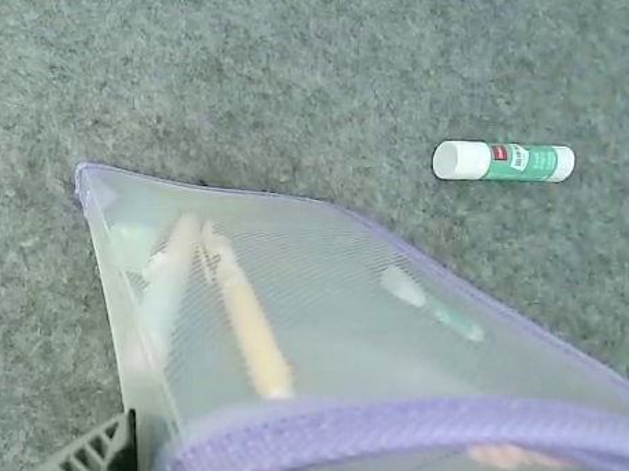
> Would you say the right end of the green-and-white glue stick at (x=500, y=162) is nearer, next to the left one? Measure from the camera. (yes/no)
no
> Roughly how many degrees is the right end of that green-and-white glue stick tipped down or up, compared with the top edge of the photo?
down by 2°
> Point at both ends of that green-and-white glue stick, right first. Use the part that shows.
(x=573, y=165) and (x=433, y=160)
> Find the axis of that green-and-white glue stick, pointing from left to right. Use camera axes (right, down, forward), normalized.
[0.87, 0.01, 0.49]
